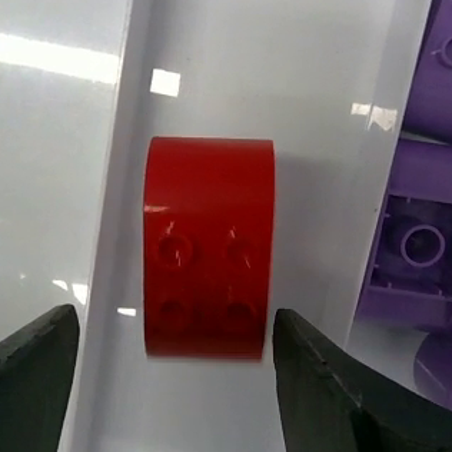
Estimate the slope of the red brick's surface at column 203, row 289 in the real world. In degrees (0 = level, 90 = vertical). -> 2°.
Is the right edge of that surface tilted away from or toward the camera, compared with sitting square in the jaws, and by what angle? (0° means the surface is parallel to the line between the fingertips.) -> Toward the camera by 3°.
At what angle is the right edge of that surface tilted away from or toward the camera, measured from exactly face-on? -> Toward the camera by 3°.
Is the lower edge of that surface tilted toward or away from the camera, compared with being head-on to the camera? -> Away from the camera.
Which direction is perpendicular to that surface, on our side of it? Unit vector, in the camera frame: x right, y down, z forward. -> x=-0.01, y=0.20, z=-0.98
